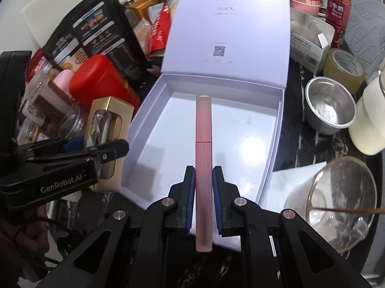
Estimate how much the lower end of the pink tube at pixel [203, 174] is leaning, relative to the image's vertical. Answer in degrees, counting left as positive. -1
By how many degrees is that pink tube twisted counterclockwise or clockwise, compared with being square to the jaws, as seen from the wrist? 1° counterclockwise.
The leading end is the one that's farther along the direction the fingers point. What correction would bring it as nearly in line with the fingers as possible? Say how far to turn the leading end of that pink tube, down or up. Turn it 60° down.
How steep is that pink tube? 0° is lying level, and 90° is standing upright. 13°.
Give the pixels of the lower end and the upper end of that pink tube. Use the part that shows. [204, 251] and [203, 95]
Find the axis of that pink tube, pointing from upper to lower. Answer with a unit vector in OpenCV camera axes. x=-0.01, y=0.99, z=-0.16
